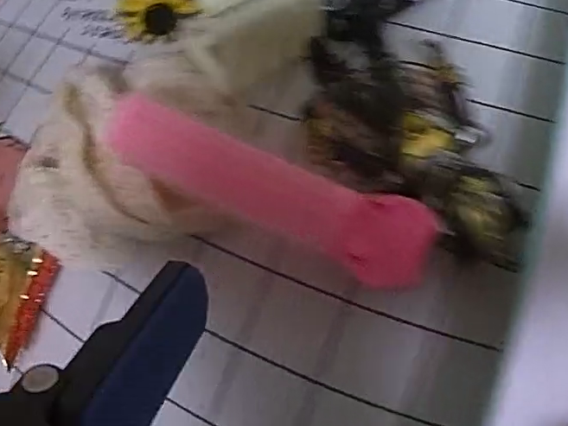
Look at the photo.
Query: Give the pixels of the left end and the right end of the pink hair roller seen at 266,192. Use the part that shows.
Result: 112,113 and 427,263
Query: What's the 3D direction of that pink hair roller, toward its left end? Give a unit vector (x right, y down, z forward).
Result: (-0.89, -0.41, 0.20)
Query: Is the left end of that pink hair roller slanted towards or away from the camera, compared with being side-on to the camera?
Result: Away
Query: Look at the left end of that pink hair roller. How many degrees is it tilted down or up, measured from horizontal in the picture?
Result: Up by 26°
